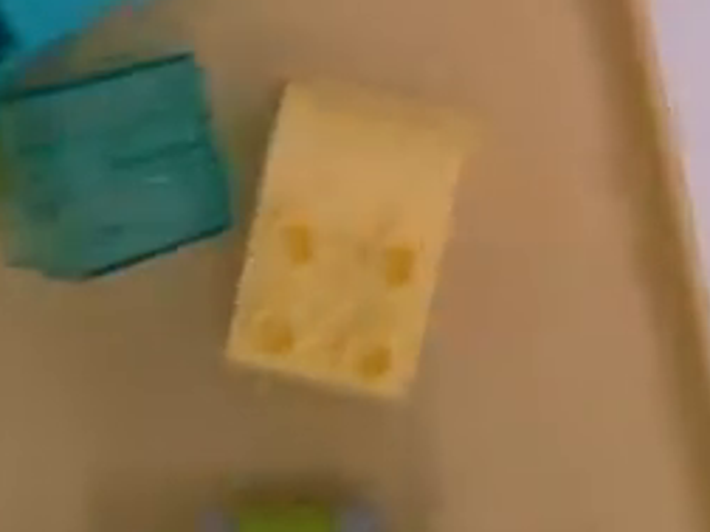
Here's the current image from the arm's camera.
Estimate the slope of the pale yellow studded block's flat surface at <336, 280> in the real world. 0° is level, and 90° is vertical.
2 deg.
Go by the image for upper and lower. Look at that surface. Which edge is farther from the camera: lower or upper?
Lower.
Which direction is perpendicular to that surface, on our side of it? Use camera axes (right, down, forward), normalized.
[0.00, 0.21, -0.98]
